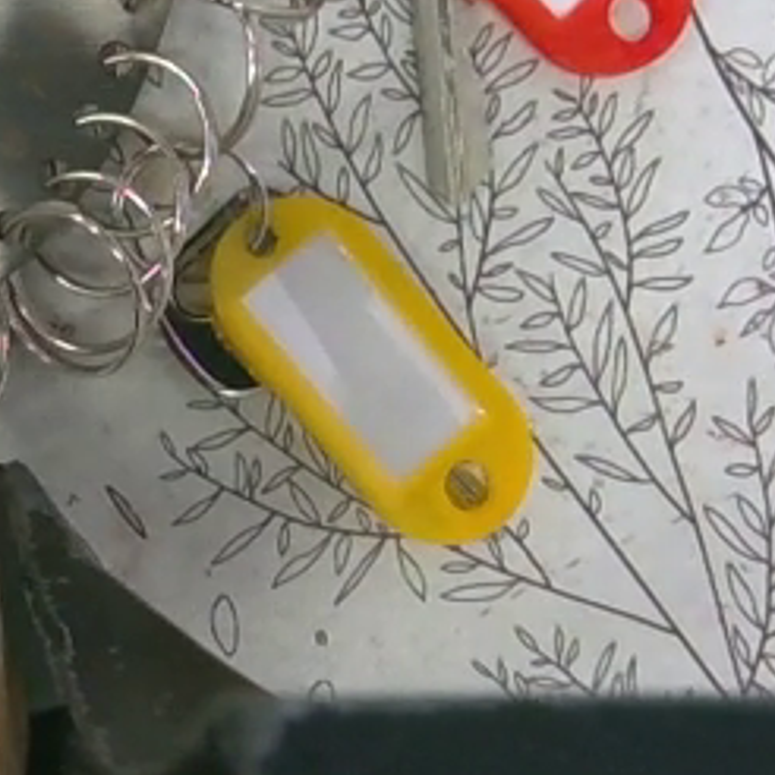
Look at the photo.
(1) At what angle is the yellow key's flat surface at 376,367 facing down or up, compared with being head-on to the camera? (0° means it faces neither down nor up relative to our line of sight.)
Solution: Up by 5°
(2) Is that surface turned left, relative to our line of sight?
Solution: No
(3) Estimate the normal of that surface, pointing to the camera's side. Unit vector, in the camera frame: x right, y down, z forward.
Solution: x=0.34, y=-0.07, z=-0.94
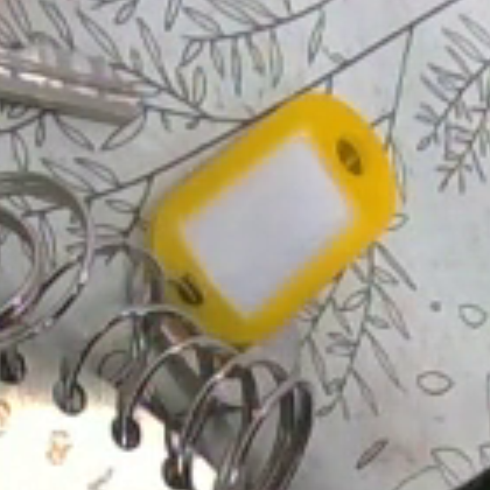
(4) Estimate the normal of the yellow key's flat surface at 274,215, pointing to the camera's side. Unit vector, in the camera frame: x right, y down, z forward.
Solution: x=0.59, y=-0.39, z=-0.71
